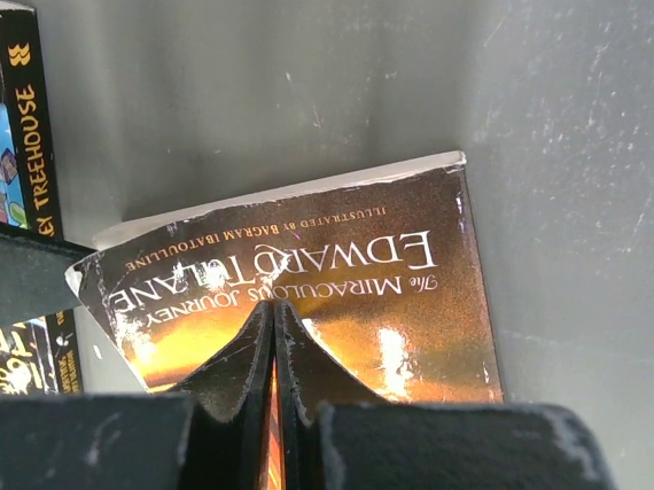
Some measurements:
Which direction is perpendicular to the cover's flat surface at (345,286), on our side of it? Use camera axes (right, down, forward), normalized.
(-0.19, 0.41, -0.89)
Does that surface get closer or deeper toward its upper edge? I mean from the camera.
Closer
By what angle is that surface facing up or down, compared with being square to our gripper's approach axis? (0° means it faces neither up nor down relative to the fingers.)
24 degrees up
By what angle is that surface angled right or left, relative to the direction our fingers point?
18 degrees left
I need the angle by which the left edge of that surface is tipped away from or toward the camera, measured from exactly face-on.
10 degrees away
